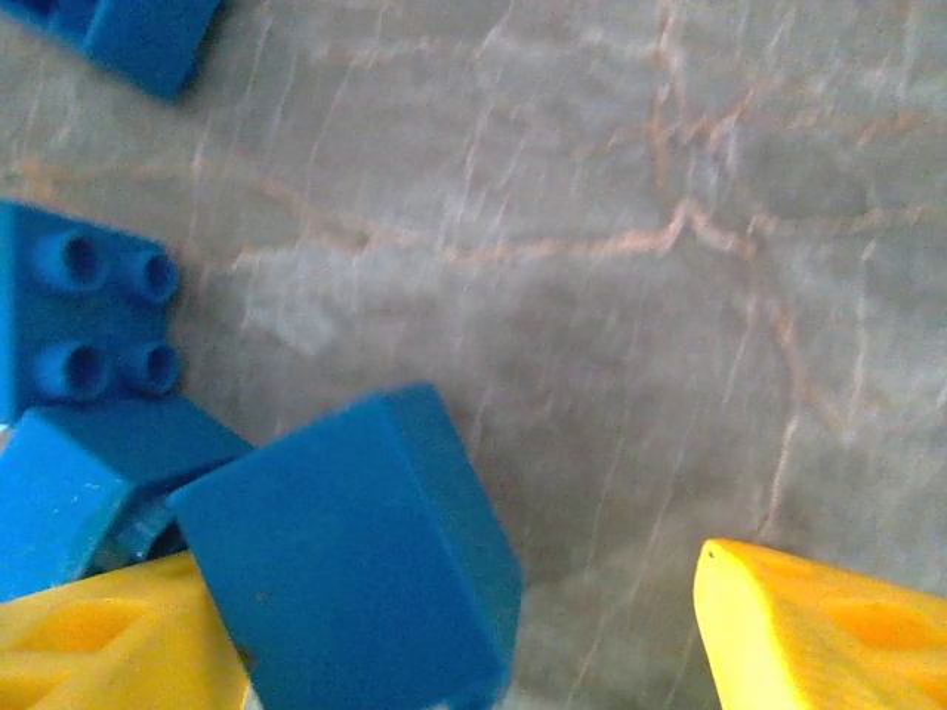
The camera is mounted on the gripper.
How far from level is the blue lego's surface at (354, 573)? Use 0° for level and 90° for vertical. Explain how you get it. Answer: Normal (right, down, forward): [-0.09, -0.05, -0.99]
Up: [-0.15, 0.00, -0.99]
Result: 4 degrees
